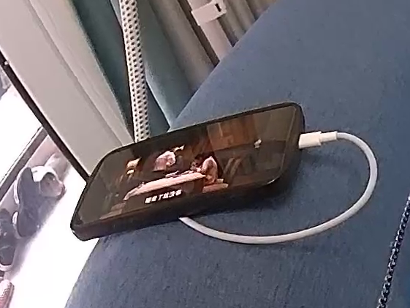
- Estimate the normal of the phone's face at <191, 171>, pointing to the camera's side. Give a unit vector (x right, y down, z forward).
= (-0.43, -0.73, -0.53)
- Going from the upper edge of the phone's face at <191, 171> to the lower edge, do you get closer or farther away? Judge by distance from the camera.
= Closer.
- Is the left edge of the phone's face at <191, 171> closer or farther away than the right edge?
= Farther away.
